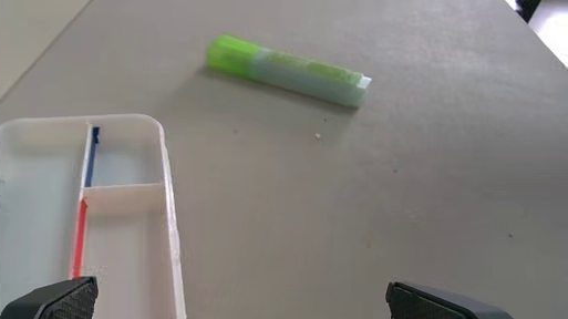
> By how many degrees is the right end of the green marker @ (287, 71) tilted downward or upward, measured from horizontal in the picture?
downward by 15°
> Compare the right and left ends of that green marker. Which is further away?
the left end
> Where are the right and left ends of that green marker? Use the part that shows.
(366, 93) and (208, 50)
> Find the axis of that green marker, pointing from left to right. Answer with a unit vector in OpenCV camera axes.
x=0.93, y=0.31, z=-0.20
